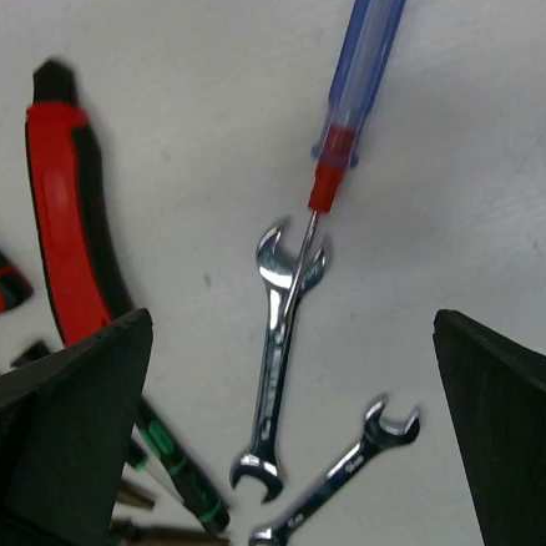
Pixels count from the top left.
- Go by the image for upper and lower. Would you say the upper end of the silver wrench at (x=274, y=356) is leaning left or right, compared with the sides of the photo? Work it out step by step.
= Ends: upper (x=294, y=225); lower (x=253, y=502)
Result: Right.
